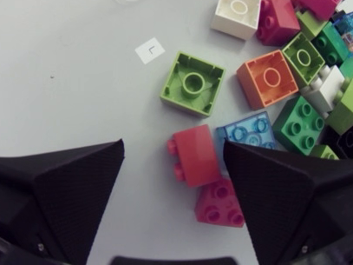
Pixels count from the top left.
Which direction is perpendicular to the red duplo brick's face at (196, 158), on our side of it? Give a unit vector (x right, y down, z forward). [0.01, 0.00, -1.00]
